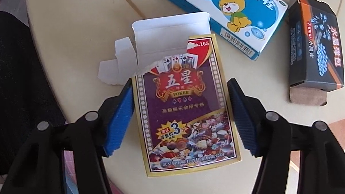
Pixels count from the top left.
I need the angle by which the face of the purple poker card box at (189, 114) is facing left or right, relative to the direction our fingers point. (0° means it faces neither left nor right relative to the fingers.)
left by 1°

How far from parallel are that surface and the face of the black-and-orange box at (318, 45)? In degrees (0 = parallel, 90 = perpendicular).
1°

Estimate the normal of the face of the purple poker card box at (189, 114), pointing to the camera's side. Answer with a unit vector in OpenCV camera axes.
(-0.05, -0.08, -0.99)

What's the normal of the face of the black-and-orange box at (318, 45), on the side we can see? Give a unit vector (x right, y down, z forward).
(-0.07, -0.06, -1.00)

